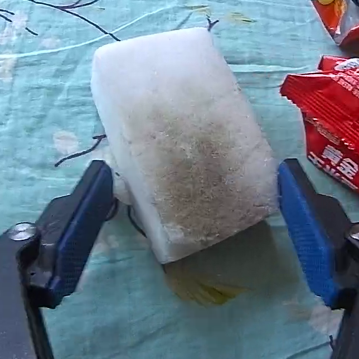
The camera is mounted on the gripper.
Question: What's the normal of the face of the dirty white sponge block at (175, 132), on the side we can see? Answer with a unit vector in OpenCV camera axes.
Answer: x=0.19, y=-0.23, z=-0.95

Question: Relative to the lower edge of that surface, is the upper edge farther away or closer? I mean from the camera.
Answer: farther away

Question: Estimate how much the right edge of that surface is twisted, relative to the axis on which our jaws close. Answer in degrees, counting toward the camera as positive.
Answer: -12

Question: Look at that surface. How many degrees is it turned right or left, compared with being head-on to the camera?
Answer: 11 degrees right

